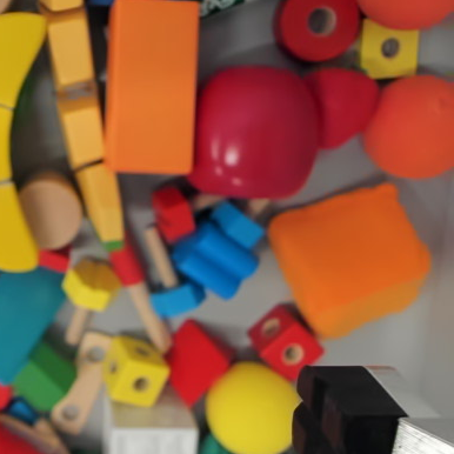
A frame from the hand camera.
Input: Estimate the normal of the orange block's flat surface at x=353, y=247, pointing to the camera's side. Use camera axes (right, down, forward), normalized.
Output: (0.10, -0.30, -0.95)
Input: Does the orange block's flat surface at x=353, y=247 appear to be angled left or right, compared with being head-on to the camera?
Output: Right.
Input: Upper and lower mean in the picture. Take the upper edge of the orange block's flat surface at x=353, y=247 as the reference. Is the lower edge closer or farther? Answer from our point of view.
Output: Closer.
